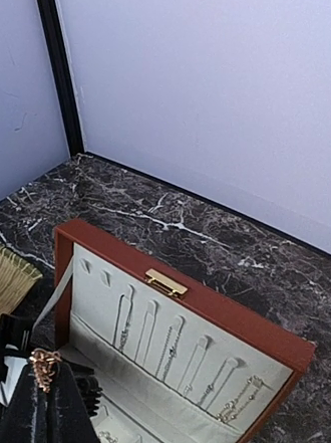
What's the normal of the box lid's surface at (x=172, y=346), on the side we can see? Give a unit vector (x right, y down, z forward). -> (-0.55, 0.33, -0.77)
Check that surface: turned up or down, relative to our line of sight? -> down
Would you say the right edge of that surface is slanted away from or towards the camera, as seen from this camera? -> towards
